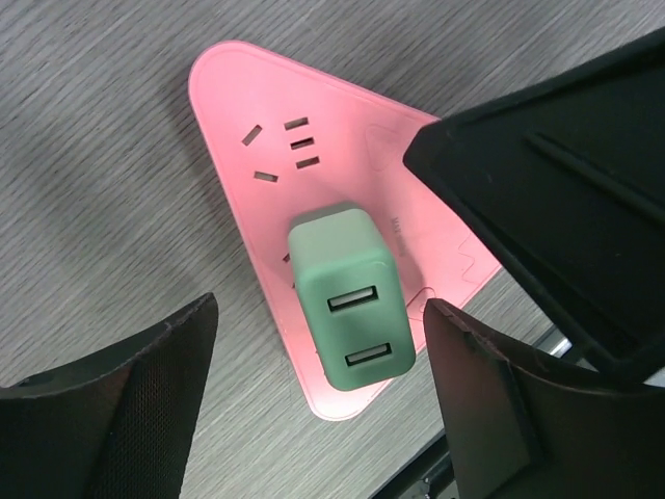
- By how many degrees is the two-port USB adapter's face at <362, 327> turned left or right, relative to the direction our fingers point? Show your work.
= Normal (right, down, forward): (0.10, 0.35, -0.93)
Fingers: (-0.01, -0.77, 0.64)
Result: 6 degrees right
